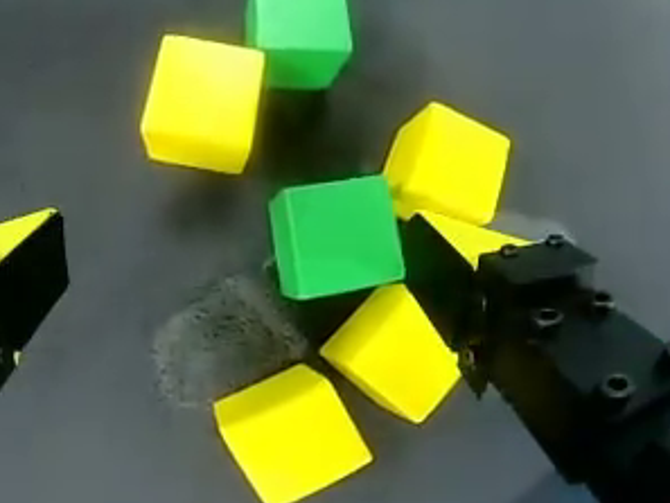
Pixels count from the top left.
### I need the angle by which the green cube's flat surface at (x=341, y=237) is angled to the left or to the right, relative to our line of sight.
To the right by 13 deg

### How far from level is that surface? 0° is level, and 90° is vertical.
3 deg

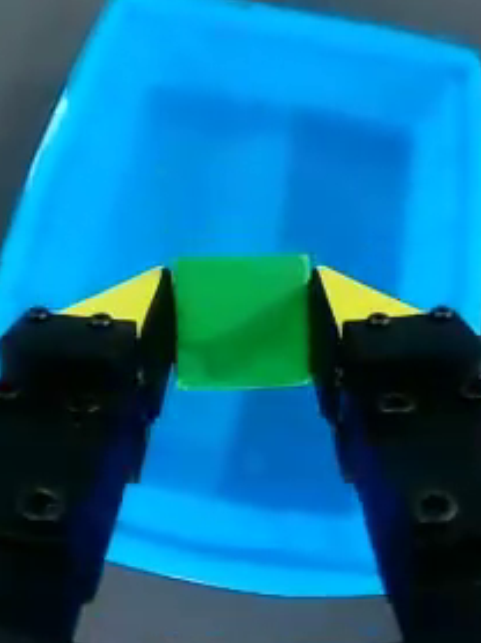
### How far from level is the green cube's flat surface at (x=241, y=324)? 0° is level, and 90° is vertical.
10 deg

